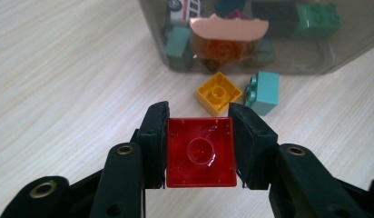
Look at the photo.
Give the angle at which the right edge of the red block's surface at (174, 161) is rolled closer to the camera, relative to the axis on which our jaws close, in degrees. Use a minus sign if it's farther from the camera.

-1

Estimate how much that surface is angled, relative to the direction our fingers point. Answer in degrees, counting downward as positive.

-35

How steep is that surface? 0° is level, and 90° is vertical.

5 degrees.

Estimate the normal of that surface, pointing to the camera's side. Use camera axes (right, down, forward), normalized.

(0.04, -0.30, -0.95)

